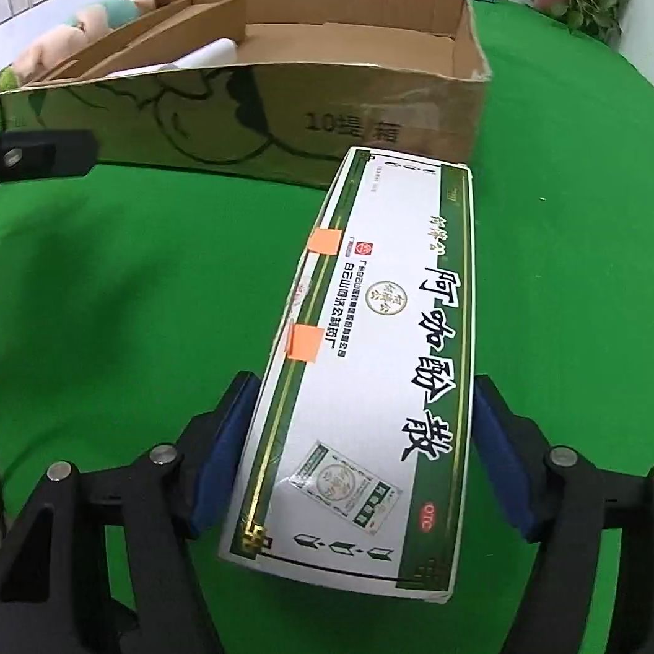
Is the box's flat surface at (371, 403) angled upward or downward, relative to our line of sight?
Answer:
up
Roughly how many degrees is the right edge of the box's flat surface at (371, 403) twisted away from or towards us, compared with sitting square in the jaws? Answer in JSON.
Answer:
{"direction": "away", "degrees": 3}
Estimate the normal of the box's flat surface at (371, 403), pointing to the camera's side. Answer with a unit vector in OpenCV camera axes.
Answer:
[-0.01, -0.51, -0.86]
